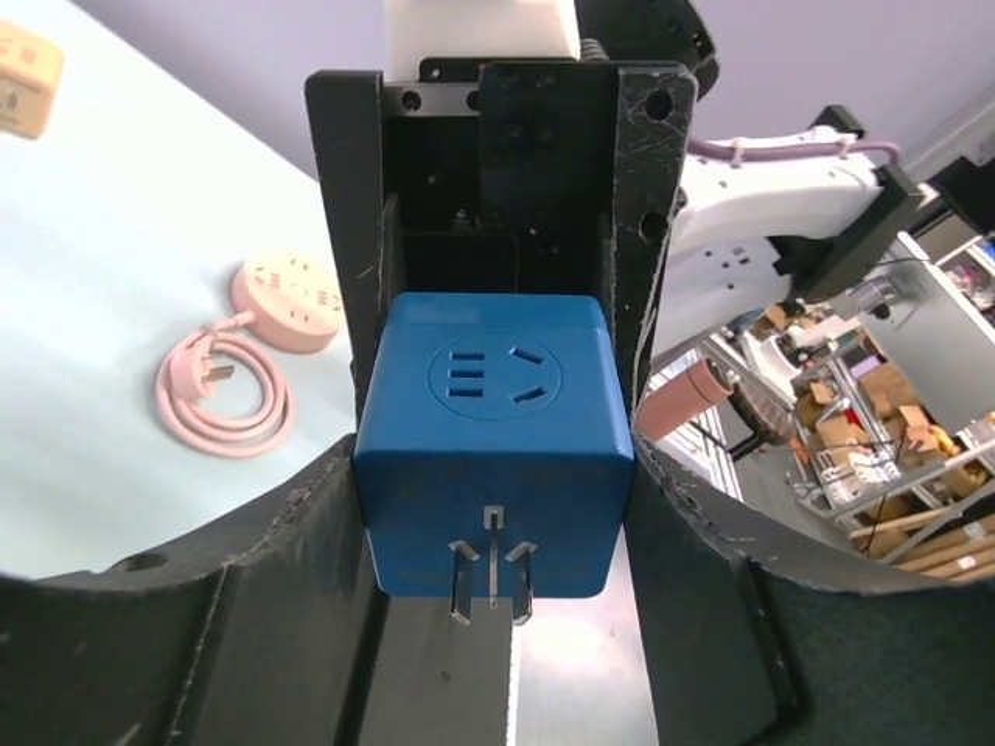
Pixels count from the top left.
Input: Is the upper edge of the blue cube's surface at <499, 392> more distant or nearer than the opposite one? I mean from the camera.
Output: more distant
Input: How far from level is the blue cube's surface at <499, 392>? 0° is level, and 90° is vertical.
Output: 40 deg
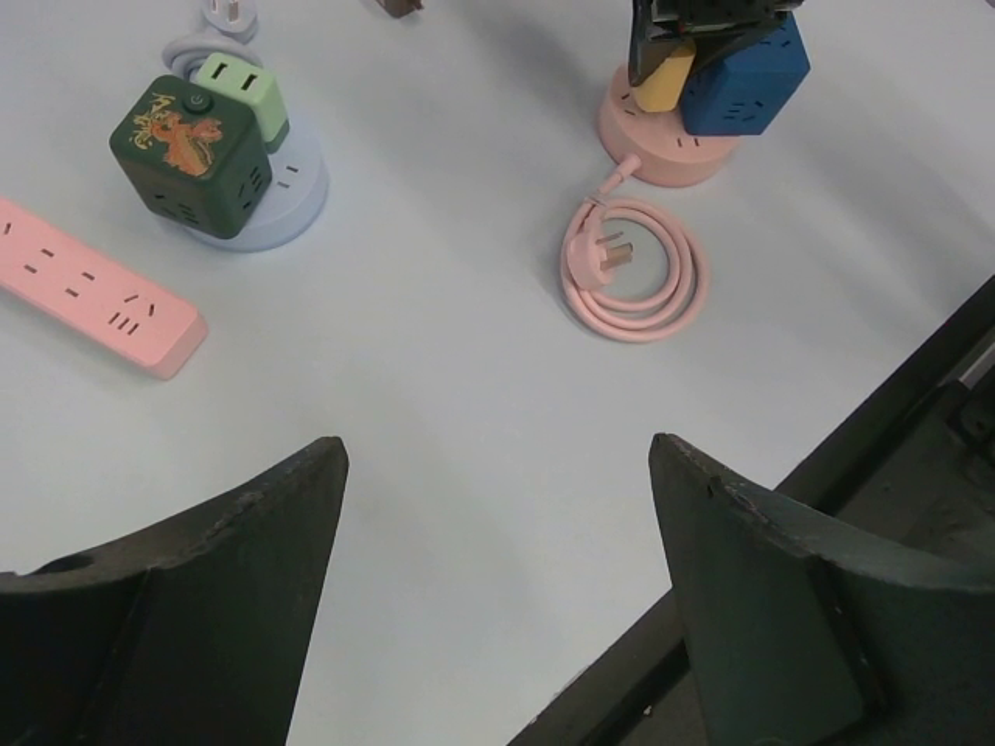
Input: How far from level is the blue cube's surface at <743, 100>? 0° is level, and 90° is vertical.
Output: 88 deg
